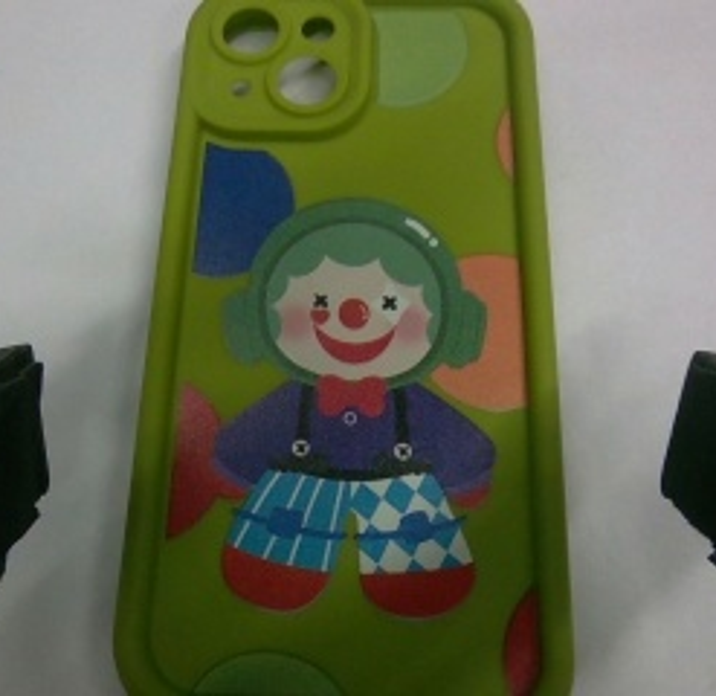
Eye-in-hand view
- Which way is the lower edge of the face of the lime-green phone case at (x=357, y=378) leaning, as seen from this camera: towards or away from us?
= Towards
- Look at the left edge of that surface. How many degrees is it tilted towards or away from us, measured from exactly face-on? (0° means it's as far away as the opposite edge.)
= Towards by 3°
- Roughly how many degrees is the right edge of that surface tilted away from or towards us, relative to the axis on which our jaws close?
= Towards by 2°
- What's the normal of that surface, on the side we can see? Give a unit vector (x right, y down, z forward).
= x=0.05, y=-0.27, z=-0.96
